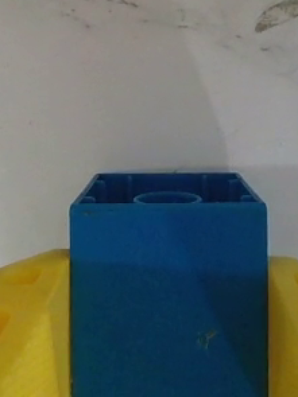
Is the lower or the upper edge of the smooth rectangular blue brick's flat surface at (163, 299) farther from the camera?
The lower edge.

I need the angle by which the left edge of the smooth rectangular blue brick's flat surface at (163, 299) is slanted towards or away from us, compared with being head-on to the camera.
0 degrees.

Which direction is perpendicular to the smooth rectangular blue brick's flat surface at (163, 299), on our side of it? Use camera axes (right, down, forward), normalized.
(-0.03, 0.15, -0.99)

